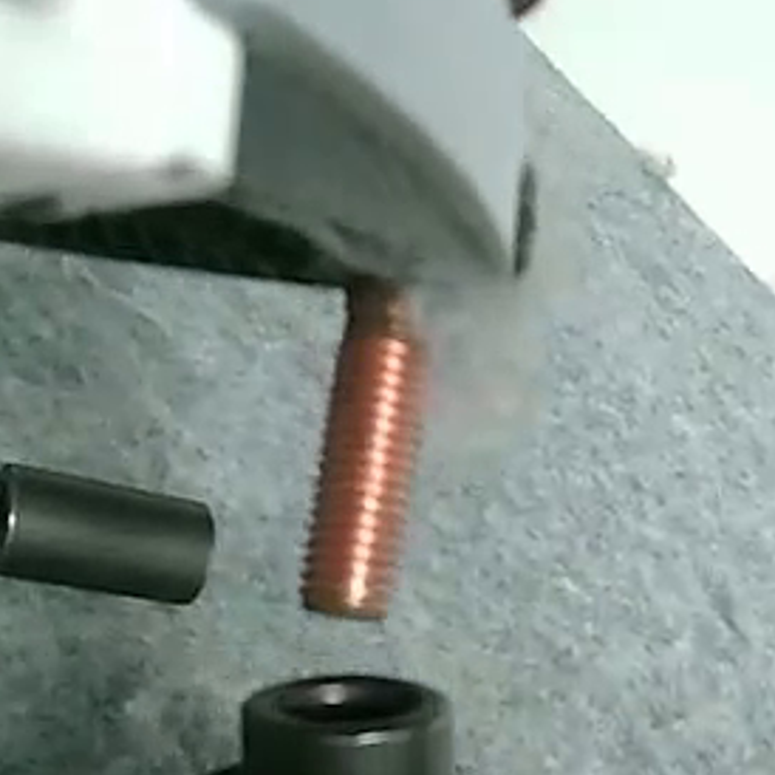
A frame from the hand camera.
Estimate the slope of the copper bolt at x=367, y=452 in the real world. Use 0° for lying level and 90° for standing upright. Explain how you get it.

Ends: upper x=391, y=284; lower x=345, y=616
Axis, lower to upper (right, down, forward): x=0.14, y=-0.97, z=0.19
Up: x=0.50, y=-0.66, z=-0.56
Result: 37°

